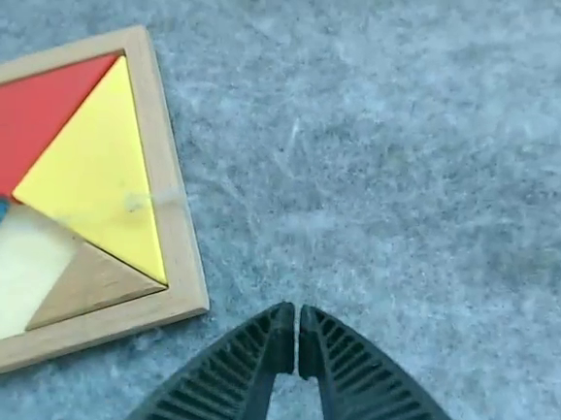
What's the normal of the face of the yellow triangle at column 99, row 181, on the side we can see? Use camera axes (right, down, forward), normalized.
[-0.13, -0.34, -0.93]

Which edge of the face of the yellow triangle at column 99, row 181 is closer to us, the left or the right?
right

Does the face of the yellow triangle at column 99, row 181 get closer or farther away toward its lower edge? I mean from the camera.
closer

